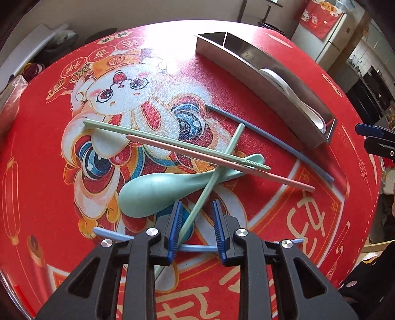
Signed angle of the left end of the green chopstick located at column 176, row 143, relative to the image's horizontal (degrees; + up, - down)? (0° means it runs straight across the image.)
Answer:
14
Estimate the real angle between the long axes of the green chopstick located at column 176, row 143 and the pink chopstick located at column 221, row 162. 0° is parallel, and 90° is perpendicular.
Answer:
6 degrees
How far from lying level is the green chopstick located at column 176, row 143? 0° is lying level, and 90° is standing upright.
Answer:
4 degrees
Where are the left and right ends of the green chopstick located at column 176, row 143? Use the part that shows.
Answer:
column 83, row 121 and column 270, row 169
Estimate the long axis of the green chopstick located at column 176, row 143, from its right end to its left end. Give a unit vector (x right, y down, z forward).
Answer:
[-0.96, -0.26, 0.06]
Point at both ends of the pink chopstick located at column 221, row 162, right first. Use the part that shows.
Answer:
column 314, row 190 and column 126, row 136
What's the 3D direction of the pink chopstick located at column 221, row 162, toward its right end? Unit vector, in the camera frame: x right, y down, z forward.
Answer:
[0.96, 0.27, 0.05]
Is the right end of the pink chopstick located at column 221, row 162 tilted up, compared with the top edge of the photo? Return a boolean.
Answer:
false
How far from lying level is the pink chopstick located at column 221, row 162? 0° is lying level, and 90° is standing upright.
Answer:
2 degrees
